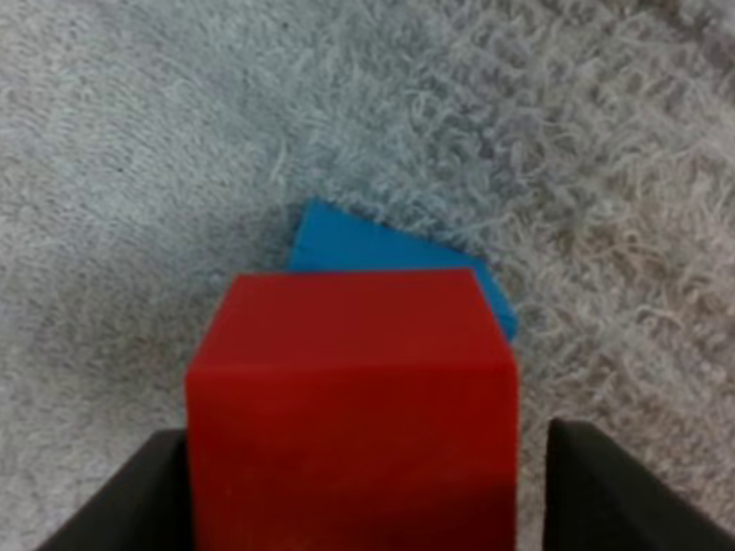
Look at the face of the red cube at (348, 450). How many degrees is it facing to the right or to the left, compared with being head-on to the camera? 0 deg
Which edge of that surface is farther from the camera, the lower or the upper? Lower
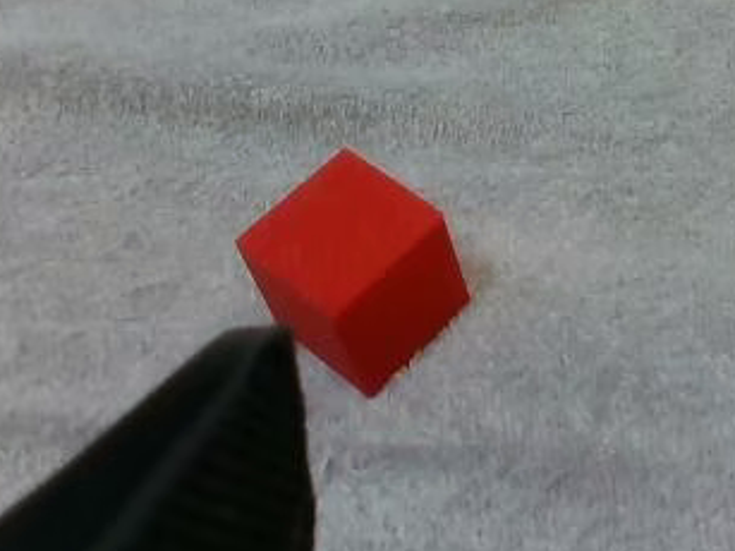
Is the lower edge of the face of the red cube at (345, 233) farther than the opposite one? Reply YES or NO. NO
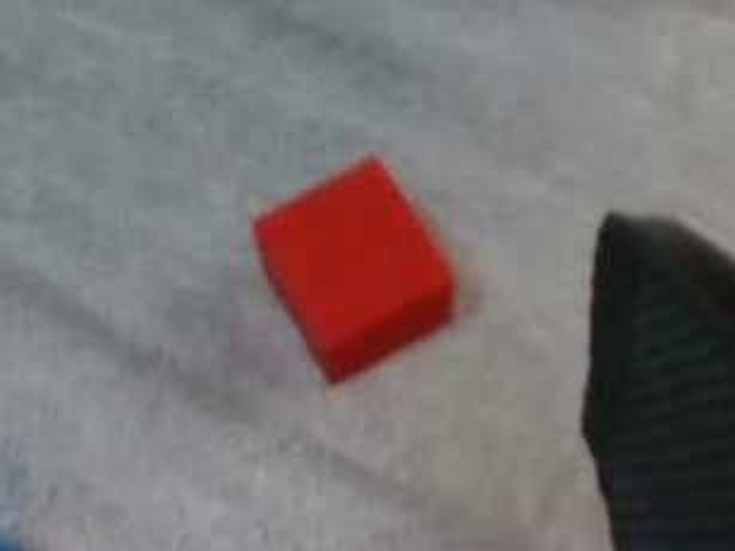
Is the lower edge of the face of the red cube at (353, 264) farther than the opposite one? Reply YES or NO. NO
